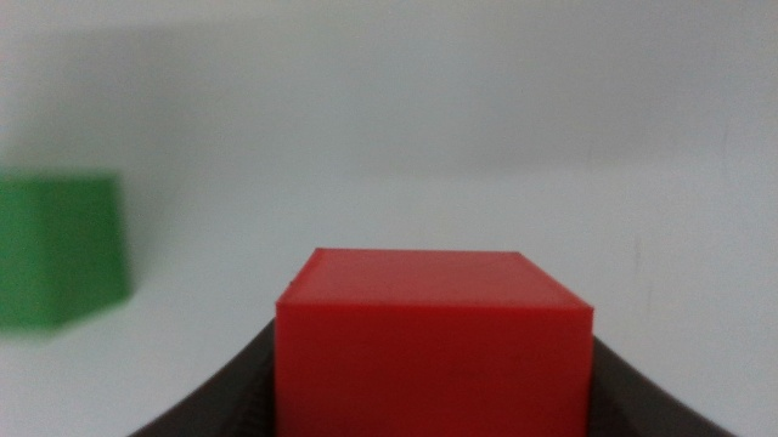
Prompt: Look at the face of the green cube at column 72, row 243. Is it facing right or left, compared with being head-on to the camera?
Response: Right.

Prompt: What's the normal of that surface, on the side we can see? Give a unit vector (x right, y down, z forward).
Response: (1.00, -0.07, -0.03)

